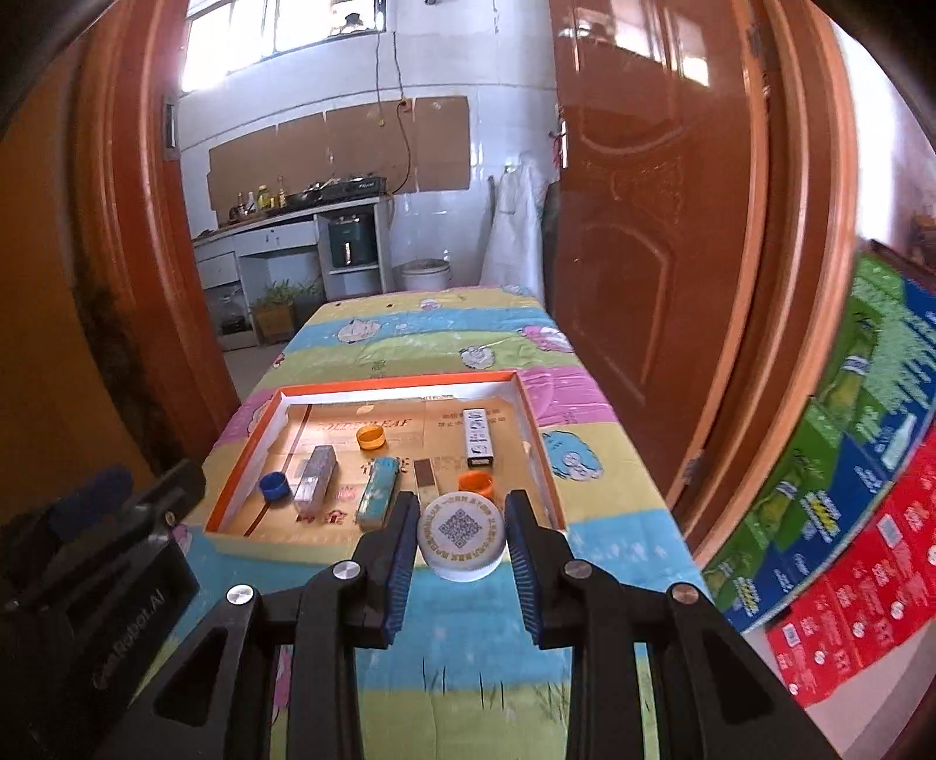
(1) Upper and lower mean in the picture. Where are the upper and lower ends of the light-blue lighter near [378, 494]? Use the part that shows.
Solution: [390, 456] and [366, 532]
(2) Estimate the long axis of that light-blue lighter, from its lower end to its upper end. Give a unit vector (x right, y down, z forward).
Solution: [0.03, -0.46, 0.89]
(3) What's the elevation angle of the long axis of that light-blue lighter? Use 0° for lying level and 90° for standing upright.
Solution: 4 degrees.
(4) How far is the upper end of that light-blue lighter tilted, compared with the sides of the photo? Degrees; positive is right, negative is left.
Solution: 17
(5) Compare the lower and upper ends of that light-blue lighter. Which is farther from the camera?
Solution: Upper.
